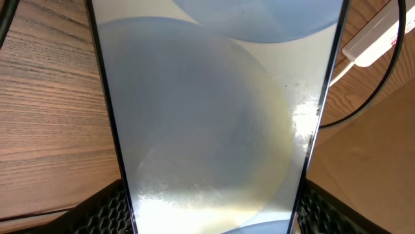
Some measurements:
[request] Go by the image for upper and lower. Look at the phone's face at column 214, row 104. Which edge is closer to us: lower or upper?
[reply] Upper.
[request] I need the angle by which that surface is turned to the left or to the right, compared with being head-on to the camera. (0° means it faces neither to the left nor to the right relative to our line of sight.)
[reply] 5 degrees right.
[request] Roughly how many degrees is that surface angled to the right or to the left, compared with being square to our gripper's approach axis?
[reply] 3 degrees right.
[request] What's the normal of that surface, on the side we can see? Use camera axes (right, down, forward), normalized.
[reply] (0.05, 0.41, -0.91)
